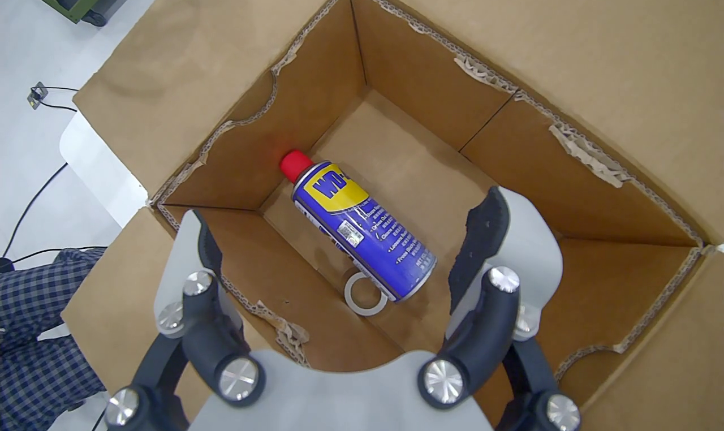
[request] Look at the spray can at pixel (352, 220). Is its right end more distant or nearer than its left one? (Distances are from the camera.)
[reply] Nearer
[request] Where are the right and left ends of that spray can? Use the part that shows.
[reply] (421, 286) and (285, 155)
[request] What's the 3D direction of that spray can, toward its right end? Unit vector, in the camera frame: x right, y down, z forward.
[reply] [0.72, 0.68, -0.13]
